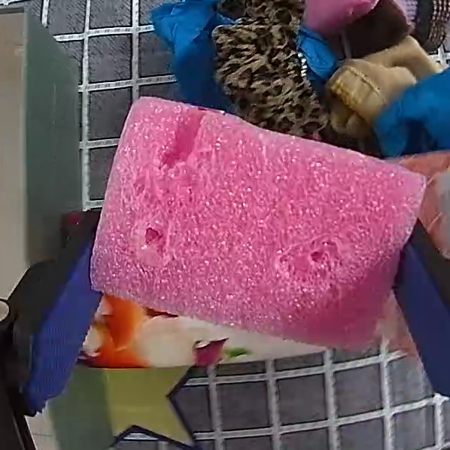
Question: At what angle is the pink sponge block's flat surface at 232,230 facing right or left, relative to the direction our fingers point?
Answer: right by 4 degrees

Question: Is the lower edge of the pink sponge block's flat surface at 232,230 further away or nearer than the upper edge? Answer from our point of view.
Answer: further away

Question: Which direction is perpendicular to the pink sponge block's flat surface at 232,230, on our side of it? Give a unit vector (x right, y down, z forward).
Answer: (0.03, 0.16, -0.99)

